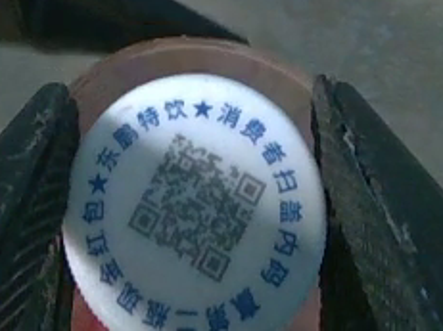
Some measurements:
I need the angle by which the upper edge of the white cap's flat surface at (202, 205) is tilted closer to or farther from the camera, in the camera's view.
closer to the camera by 4 deg
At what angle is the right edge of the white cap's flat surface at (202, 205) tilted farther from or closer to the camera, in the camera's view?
closer to the camera by 1 deg
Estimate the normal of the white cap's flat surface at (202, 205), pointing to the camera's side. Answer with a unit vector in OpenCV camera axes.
(0.00, 0.02, -1.00)
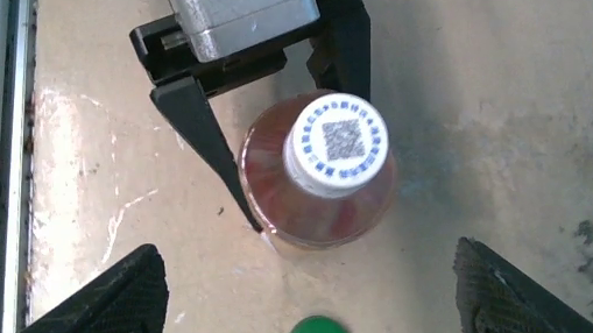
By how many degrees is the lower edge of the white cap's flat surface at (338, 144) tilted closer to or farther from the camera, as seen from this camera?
closer to the camera by 10 deg
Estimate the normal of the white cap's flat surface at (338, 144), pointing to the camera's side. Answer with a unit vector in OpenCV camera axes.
(0.06, -0.12, -0.99)
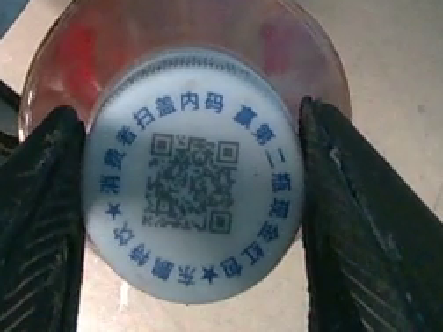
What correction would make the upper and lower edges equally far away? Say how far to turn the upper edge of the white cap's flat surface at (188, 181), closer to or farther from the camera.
turn it farther from the camera by 17 deg
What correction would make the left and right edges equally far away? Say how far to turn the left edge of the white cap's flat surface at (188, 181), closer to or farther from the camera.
turn it farther from the camera by 1 deg
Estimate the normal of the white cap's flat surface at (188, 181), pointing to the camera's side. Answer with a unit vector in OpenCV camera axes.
(0.06, 0.27, -0.96)
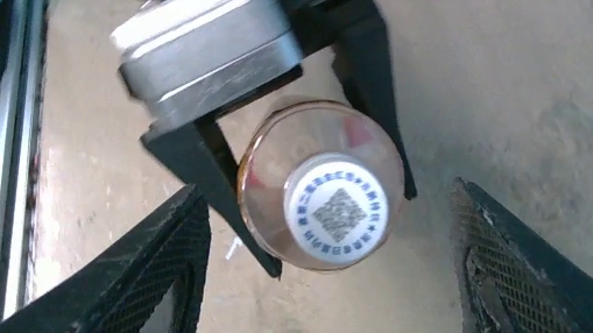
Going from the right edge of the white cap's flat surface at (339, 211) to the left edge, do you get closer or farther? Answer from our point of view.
closer
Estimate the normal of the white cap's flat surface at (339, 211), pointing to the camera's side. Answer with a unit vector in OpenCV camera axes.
(0.10, 0.19, -0.98)
